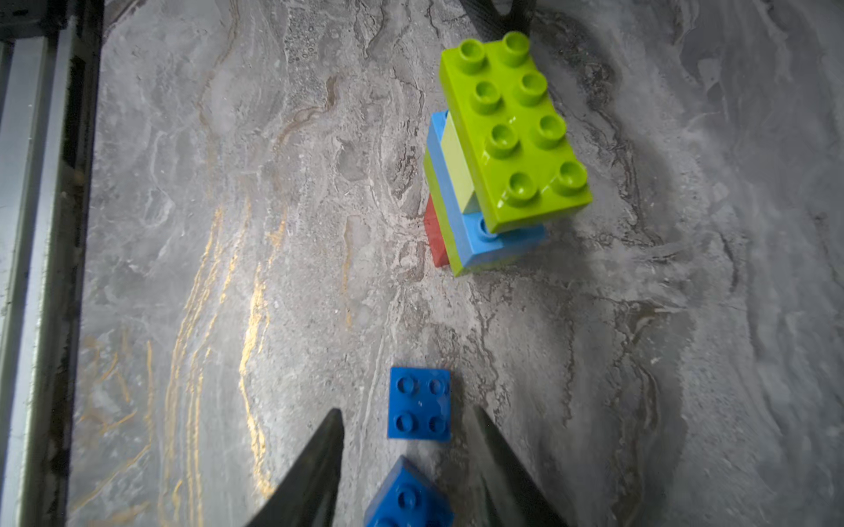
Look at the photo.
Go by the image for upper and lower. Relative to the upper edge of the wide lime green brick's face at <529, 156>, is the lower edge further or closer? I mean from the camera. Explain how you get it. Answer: Normal (right, down, forward): (0.05, -0.25, -0.97)
Result: Closer.
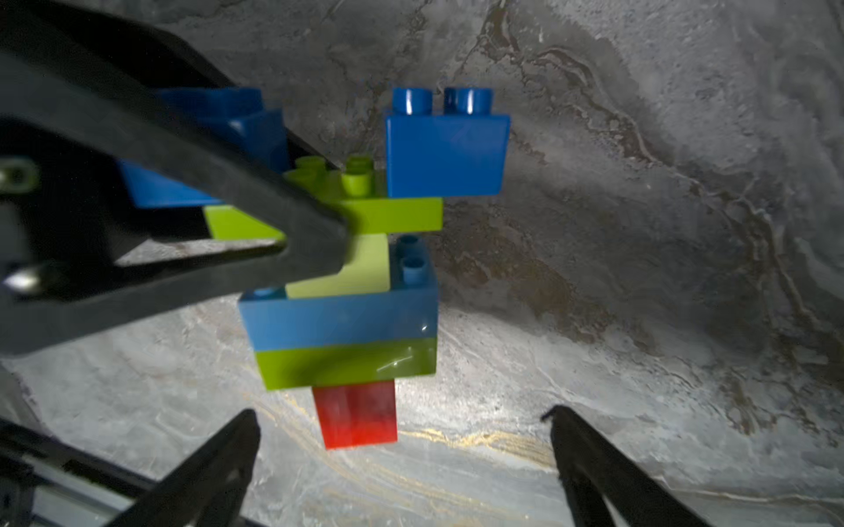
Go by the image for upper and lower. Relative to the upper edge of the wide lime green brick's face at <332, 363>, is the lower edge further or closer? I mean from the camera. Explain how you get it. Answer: Normal (right, down, forward): (0.18, 0.46, -0.87)
Result: Further.
